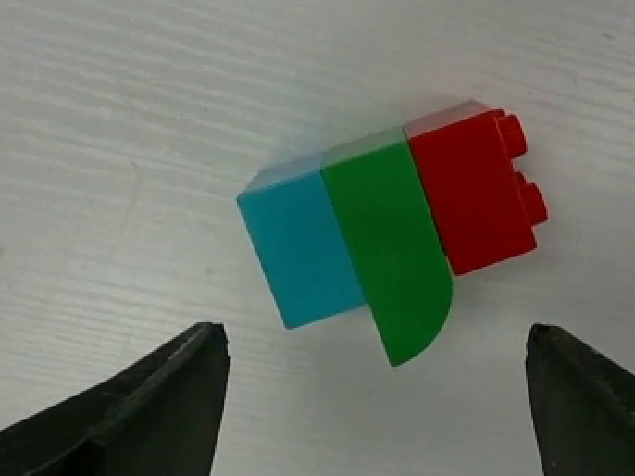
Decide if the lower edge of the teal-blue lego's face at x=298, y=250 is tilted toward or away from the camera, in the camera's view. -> Away from the camera
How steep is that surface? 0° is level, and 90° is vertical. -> 1°
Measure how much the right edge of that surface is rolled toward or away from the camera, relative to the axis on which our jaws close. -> 0°
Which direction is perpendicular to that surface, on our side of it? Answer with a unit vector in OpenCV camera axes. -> [-0.09, 0.24, -0.97]
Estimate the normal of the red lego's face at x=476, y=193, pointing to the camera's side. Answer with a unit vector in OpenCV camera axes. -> [-0.06, 0.21, -0.97]
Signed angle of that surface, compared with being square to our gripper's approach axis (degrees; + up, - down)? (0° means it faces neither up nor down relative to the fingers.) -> 37
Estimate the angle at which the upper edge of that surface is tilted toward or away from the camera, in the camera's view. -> Toward the camera by 9°
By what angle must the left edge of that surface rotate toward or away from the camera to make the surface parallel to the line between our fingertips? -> Turn it away from the camera by 2°
